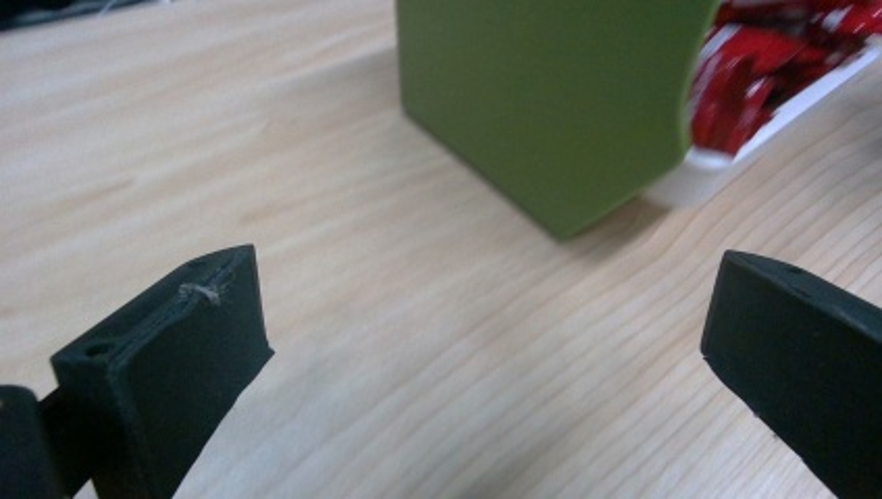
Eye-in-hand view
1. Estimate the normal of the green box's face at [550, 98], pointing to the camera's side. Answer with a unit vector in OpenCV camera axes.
x=-0.79, y=0.46, z=-0.40
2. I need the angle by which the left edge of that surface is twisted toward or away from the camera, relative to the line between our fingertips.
52 degrees away
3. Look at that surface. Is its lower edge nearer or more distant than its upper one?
more distant
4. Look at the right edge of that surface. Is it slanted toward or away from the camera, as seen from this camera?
toward
